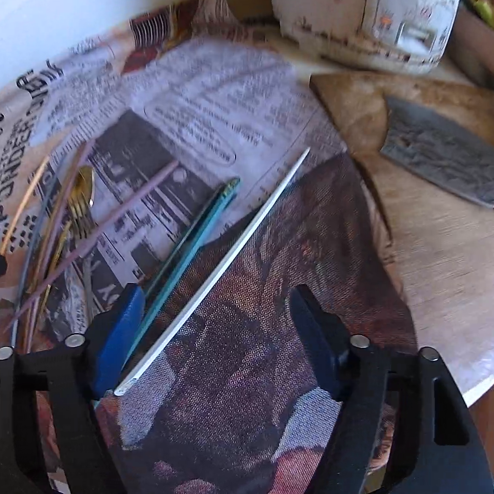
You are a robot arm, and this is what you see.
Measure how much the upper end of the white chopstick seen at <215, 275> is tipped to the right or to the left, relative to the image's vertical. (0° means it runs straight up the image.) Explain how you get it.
Ends: upper <309, 148>; lower <116, 396>
Result: 38 deg right.
